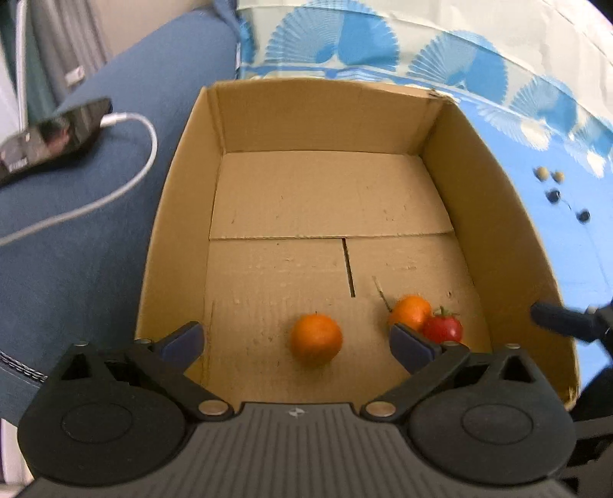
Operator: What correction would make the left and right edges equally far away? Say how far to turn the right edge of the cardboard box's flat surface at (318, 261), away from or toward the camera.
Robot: Turn it toward the camera by 6 degrees.
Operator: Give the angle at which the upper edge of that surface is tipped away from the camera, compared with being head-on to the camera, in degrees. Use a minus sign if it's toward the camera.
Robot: 28
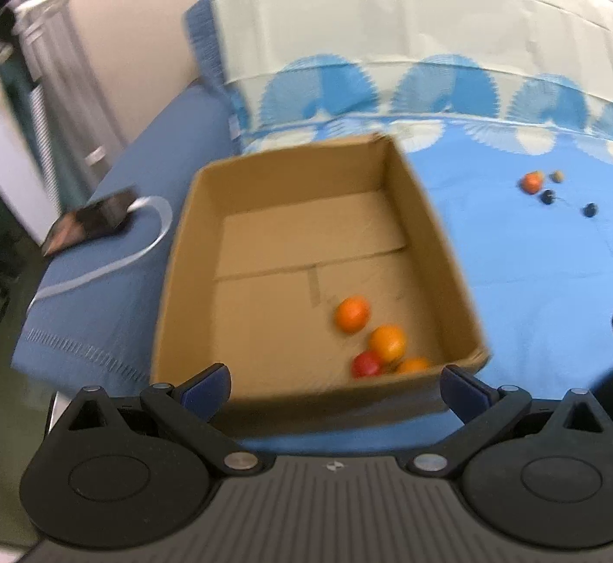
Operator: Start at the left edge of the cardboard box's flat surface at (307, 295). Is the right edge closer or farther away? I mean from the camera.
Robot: Closer.
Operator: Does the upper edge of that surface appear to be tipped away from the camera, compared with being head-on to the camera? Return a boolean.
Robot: True
